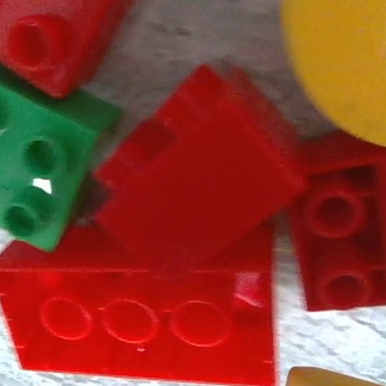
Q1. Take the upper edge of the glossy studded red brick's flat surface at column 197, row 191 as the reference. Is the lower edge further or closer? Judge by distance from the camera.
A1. further

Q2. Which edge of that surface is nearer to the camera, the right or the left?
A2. the right edge

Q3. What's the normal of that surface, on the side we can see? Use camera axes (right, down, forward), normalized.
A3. (-0.16, 0.38, -0.91)

